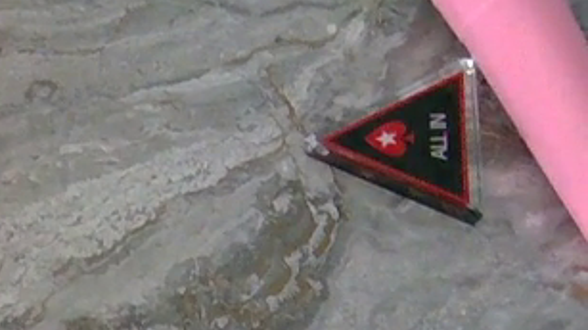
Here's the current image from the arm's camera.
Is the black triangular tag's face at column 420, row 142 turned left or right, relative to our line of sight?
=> Right.
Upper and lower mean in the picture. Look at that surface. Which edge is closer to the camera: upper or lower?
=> Lower.
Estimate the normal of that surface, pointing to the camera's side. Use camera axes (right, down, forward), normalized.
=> x=0.09, y=-0.55, z=-0.83
